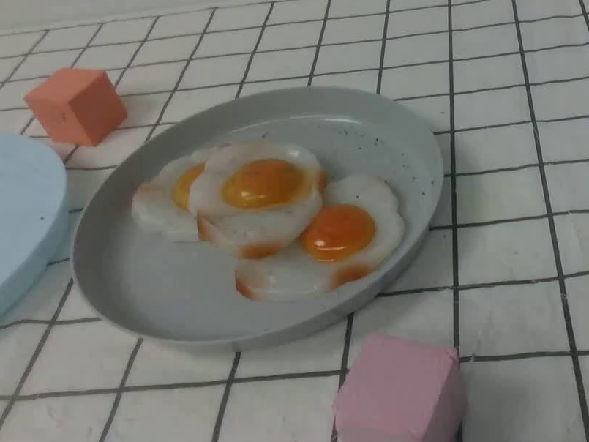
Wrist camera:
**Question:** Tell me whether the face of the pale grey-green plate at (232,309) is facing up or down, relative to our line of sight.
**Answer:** Up.

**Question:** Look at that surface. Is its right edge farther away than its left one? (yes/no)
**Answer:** No.

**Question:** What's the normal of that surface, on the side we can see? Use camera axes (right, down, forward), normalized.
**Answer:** [-0.29, -0.65, -0.70]

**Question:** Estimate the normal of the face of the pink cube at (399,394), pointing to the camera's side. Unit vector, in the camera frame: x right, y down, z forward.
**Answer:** [-0.30, -0.68, -0.67]

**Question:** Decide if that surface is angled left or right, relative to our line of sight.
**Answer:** Left.

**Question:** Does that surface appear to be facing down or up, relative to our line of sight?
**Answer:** Up.

